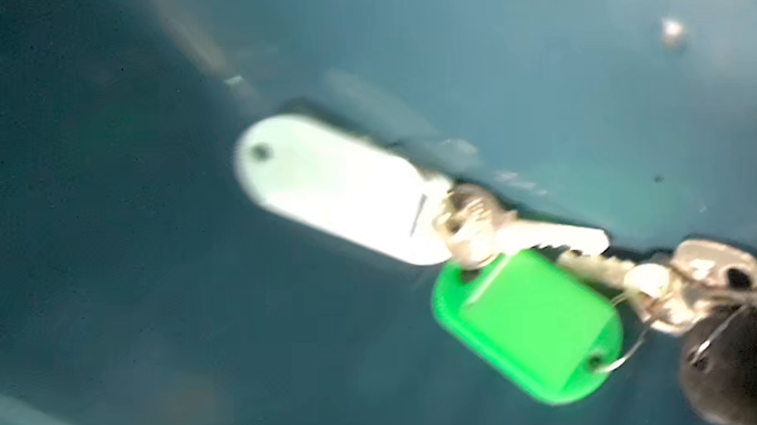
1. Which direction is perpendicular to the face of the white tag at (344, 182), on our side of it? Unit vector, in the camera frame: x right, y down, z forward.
x=-0.65, y=0.18, z=-0.74
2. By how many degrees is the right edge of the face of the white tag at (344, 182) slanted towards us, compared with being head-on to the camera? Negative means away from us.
43
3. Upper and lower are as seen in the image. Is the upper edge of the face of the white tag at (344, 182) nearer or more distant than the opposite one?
Nearer
